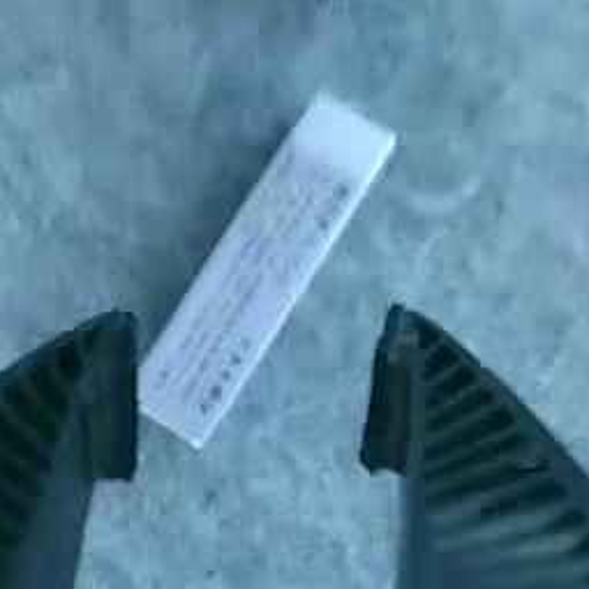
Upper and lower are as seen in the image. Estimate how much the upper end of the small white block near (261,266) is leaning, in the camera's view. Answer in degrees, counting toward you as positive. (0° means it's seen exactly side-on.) -1
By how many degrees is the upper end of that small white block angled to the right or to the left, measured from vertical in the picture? 31° right
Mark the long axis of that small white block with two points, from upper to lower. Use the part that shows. (357,109) and (163,427)
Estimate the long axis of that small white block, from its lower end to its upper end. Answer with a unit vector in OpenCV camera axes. (0.52, -0.85, 0.01)
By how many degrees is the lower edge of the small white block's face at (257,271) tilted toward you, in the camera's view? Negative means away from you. 1
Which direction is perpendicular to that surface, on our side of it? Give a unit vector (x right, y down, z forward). (0.02, 0.00, -1.00)
